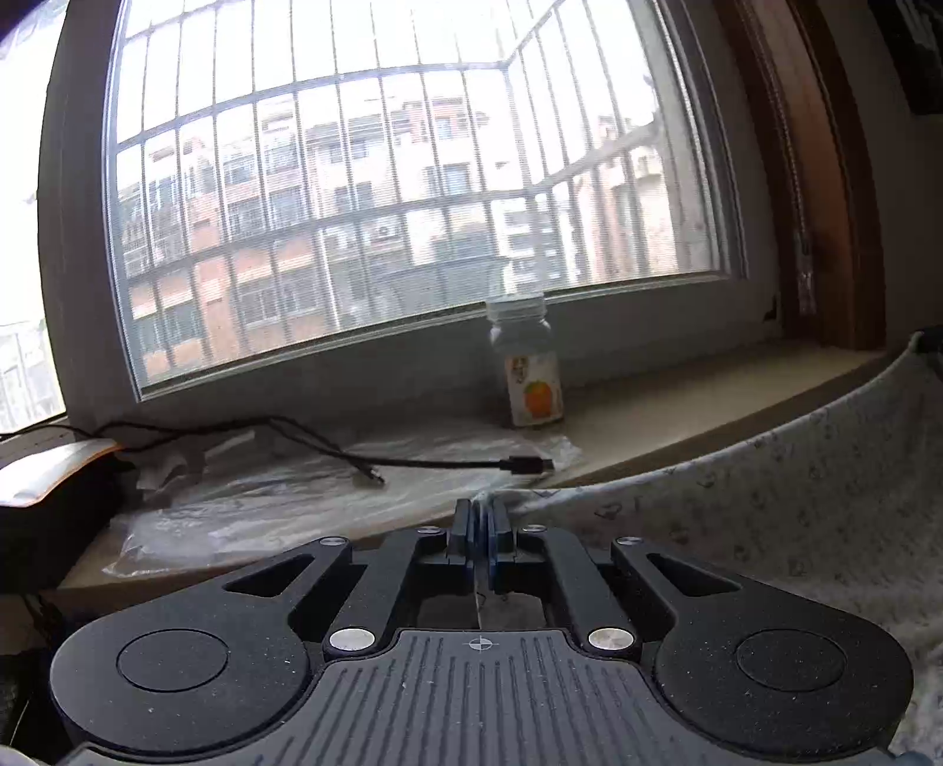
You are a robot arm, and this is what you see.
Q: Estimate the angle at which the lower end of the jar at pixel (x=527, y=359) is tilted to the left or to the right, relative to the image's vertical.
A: 10° right
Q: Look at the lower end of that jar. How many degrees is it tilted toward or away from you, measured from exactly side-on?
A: 2° toward
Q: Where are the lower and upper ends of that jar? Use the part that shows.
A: (x=538, y=424) and (x=514, y=293)
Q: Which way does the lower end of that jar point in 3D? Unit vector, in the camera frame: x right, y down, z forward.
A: [0.18, 0.98, 0.00]
